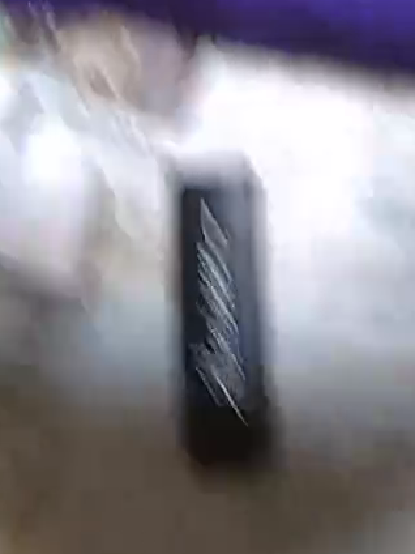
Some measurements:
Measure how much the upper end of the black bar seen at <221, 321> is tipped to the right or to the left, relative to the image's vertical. 5° to the left
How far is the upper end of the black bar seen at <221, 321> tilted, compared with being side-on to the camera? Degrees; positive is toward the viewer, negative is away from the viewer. 4
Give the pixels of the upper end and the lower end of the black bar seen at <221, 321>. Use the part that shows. <211, 170> and <235, 469>
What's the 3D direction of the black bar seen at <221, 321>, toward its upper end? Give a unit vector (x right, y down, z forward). [-0.04, -1.00, -0.01]
